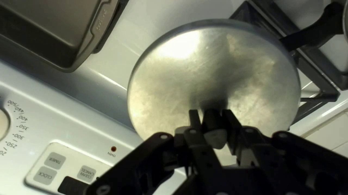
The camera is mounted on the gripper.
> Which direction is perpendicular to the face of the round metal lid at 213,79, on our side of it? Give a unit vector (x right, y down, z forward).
x=-0.04, y=0.51, z=-0.86
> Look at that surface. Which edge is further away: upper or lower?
lower
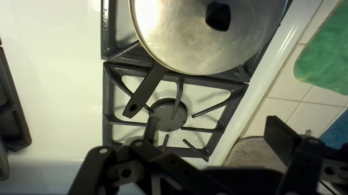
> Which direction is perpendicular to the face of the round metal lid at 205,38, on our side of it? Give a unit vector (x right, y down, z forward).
x=0.04, y=0.64, z=-0.77
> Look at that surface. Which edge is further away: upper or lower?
lower
